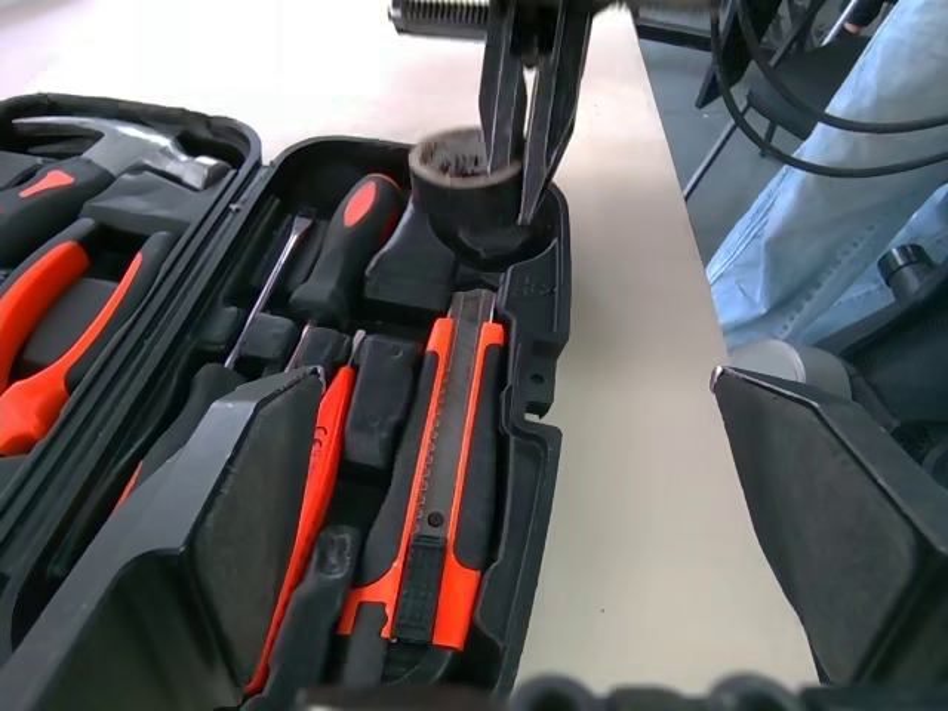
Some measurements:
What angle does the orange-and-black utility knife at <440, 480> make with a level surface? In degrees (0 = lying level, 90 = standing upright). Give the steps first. Ends: lower <393, 696>; upper <482, 290>
Axis, upper to lower (right, down, forward): x=-0.17, y=0.79, z=-0.59
Up: x=0.06, y=-0.57, z=-0.82
Result: 2 deg
